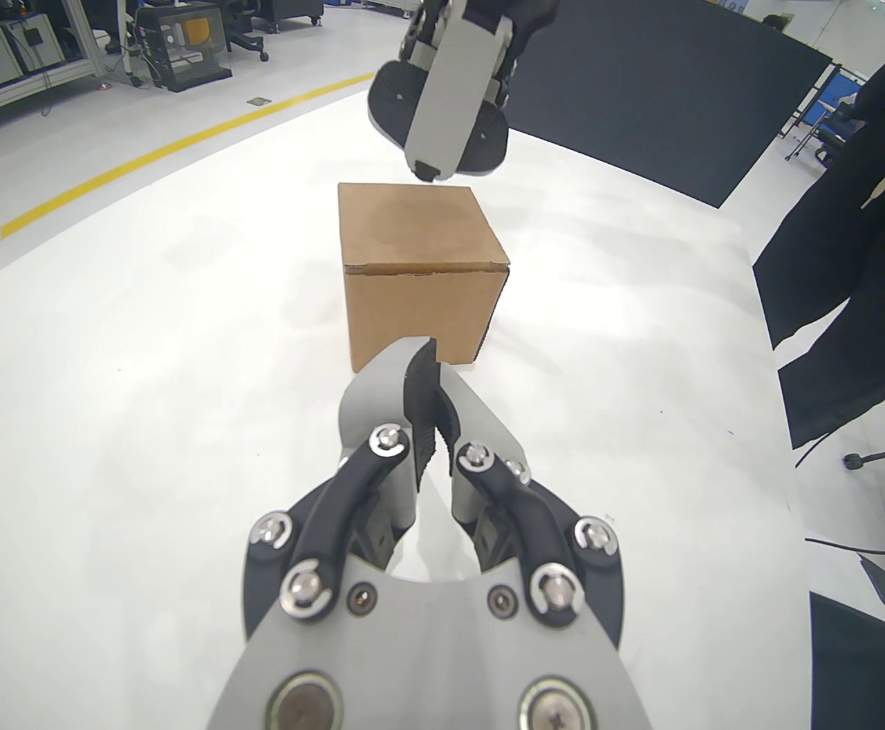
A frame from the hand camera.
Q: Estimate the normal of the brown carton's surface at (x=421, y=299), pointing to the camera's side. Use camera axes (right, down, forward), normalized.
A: [0.23, 0.77, -0.60]
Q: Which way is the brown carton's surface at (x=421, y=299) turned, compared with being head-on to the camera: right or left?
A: right
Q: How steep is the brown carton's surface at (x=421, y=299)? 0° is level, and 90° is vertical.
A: 85 degrees
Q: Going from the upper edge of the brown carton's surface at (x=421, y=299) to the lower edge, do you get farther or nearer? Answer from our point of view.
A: farther
